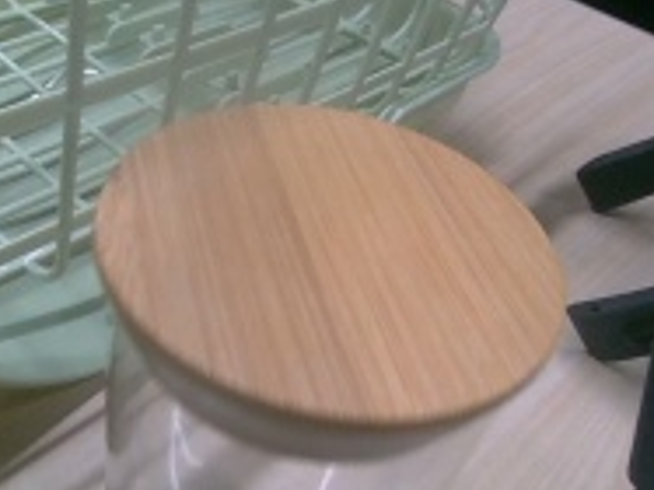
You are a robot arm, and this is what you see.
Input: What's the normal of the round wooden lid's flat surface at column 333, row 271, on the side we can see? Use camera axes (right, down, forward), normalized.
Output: x=0.22, y=-0.75, z=-0.63
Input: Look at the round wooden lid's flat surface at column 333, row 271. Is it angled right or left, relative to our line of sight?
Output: right
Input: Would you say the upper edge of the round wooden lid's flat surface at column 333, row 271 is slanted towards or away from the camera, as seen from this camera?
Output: away from the camera
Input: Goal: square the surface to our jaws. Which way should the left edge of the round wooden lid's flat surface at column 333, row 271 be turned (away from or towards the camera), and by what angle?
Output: turn it away from the camera by 6°
